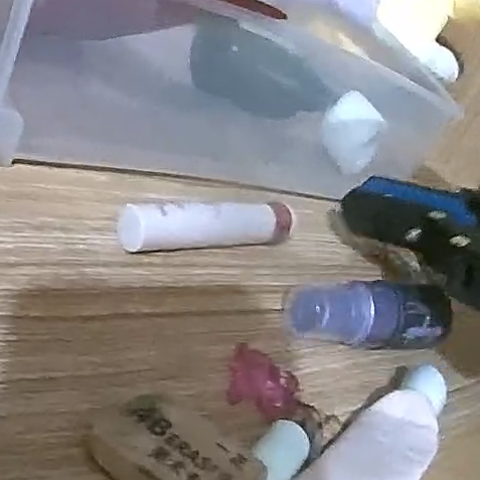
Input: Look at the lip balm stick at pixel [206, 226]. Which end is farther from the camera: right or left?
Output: Right.
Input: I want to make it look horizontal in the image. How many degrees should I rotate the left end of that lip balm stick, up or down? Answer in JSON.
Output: {"turn": "up", "degrees": 2}
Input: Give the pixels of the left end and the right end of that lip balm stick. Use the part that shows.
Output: [117, 229] and [293, 224]
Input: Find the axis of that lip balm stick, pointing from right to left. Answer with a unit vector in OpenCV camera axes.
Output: x=-0.67, y=0.04, z=-0.74
